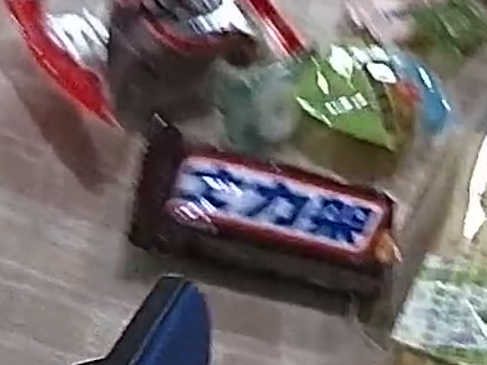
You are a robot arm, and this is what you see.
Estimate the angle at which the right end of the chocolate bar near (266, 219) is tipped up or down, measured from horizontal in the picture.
down by 12°
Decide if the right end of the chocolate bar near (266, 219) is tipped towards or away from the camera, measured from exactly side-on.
away
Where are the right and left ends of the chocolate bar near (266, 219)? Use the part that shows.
(399, 246) and (133, 188)
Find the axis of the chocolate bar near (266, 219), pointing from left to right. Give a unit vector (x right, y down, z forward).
(0.97, 0.22, 0.11)
